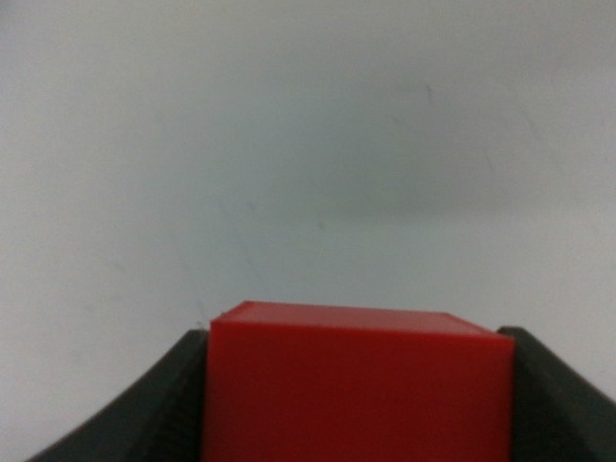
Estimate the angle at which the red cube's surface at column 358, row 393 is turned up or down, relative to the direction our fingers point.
27° up
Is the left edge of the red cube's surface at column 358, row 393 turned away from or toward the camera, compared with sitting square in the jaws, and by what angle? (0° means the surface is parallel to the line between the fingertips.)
3° toward the camera
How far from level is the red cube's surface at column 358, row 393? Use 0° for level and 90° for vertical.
3°
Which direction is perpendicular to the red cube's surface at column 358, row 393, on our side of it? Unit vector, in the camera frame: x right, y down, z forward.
[0.03, -0.09, -0.99]
